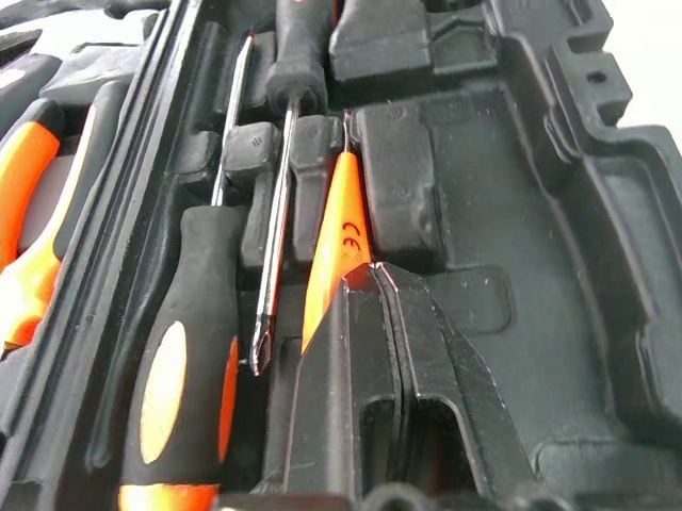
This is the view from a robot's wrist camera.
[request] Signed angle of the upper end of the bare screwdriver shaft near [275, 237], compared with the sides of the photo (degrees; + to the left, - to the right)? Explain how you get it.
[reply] Ends: upper [293, 97]; lower [258, 375]
Result: -7
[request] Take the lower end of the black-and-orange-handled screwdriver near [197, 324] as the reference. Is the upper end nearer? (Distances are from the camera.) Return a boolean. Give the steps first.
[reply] Ends: upper [227, 164]; lower [163, 510]
Axis, lower to upper (right, down, forward): x=0.01, y=-0.86, z=0.51
Result: False
